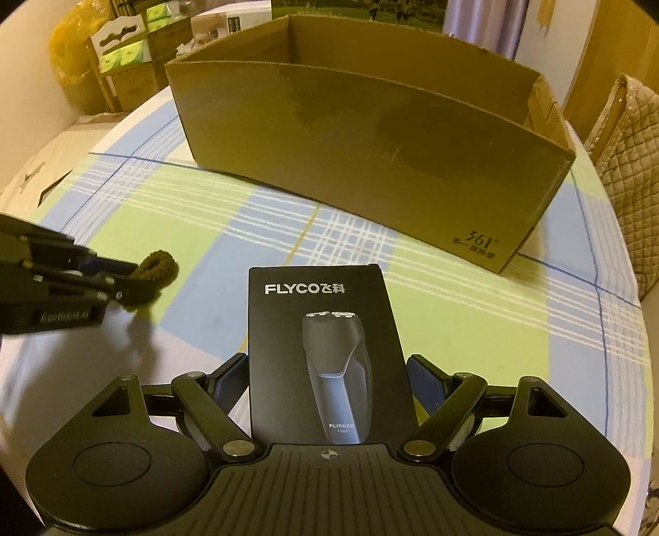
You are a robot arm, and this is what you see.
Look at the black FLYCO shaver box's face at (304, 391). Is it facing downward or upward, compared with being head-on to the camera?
Up
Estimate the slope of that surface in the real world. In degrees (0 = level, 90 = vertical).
3 deg
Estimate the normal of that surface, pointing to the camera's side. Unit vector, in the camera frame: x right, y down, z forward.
(0.05, -0.60, -0.80)
